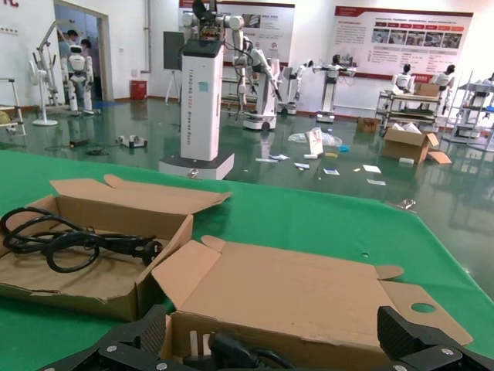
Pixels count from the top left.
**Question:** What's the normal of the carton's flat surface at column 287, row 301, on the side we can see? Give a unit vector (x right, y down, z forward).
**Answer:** [0.13, -0.98, -0.15]

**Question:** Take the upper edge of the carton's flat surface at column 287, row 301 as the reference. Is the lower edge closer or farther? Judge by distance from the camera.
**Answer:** Closer.

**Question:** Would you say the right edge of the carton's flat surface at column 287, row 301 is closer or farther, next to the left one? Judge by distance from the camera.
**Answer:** Farther.

